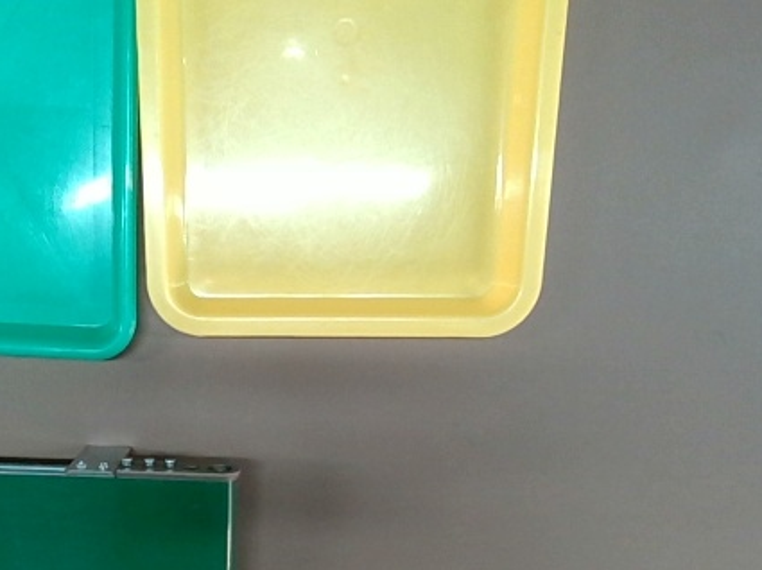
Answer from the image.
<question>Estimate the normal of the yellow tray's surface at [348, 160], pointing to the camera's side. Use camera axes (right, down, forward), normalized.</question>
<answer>[0.14, 0.05, -0.99]</answer>
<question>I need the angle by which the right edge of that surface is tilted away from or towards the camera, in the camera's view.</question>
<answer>6 deg away.</answer>
